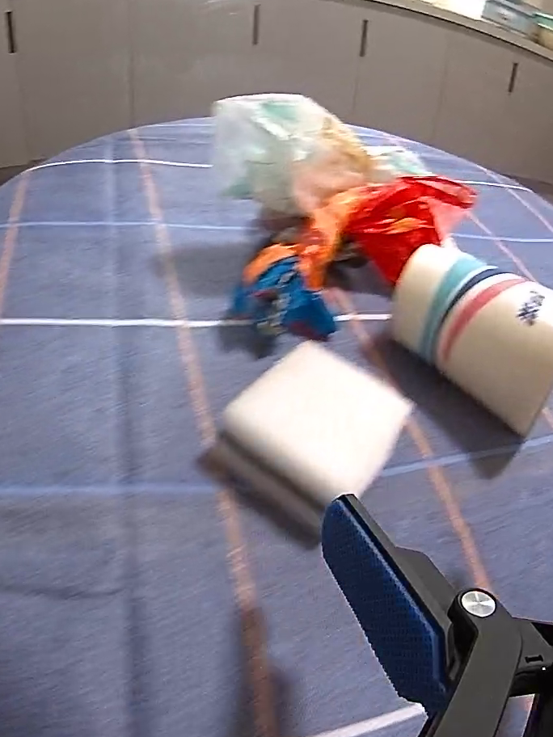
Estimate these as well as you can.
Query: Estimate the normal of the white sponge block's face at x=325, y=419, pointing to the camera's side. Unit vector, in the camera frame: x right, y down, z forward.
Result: x=0.20, y=-0.72, z=-0.67
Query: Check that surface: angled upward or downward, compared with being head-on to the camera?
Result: Upward
